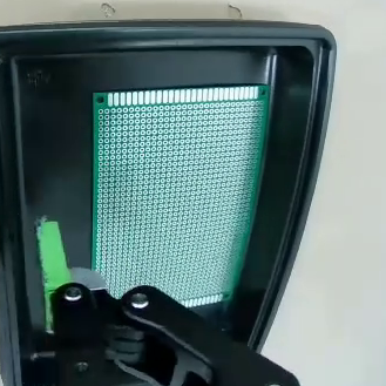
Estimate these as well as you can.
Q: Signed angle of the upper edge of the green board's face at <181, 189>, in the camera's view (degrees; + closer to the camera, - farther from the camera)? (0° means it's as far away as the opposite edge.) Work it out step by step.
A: Normal (right, down, forward): (0.34, 0.45, -0.83)
Result: 28
